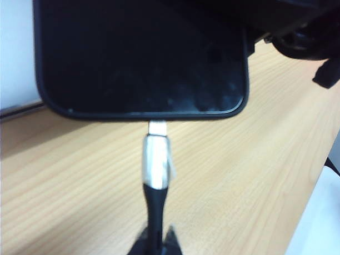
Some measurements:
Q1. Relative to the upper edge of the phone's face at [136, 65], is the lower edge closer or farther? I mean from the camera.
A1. Closer.

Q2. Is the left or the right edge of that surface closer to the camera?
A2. Left.

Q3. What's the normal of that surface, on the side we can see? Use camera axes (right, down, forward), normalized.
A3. x=0.32, y=-0.09, z=-0.94

